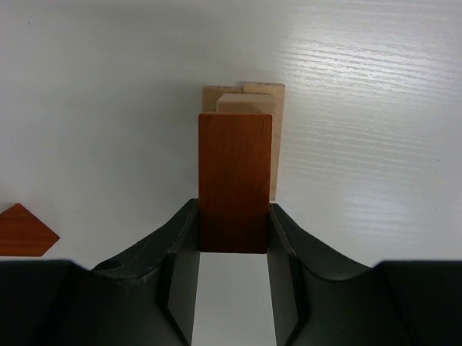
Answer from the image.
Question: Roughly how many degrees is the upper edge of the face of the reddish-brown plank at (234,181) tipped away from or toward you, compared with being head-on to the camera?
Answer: 16 deg toward me.

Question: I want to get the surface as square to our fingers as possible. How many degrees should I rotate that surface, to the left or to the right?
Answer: Turn it 4 deg to the right.

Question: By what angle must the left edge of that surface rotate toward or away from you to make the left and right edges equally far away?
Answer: Turn it 3 deg toward me.

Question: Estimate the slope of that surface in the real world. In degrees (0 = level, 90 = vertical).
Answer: 7 deg.

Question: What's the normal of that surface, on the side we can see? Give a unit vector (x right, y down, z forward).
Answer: (-0.07, 0.25, -0.97)

